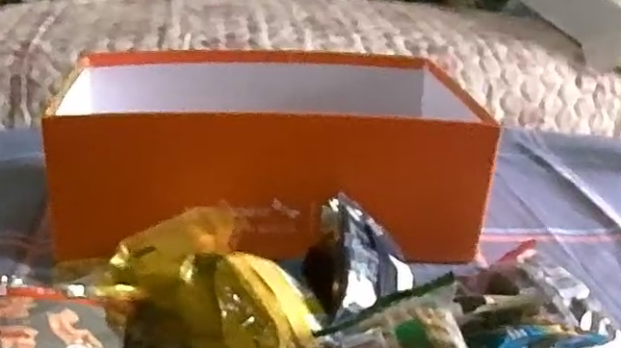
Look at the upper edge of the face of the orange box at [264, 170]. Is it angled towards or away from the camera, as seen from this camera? Towards
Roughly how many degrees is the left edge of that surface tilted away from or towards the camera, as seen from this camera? Towards by 2°
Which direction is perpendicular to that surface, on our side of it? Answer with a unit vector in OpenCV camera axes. (0.09, 0.38, -0.92)
